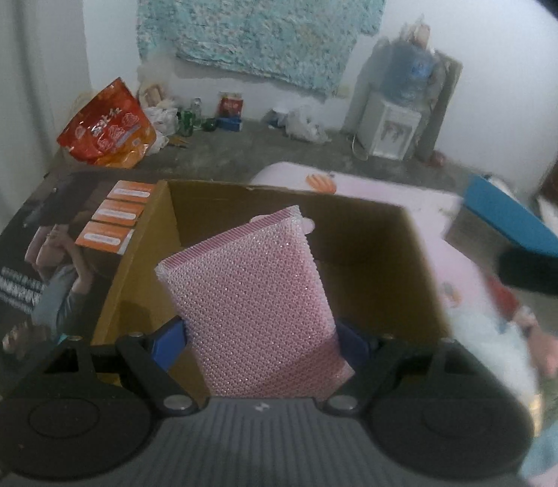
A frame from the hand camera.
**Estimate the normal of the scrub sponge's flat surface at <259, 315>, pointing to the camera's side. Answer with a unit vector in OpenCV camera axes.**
[0.09, -0.08, -0.99]

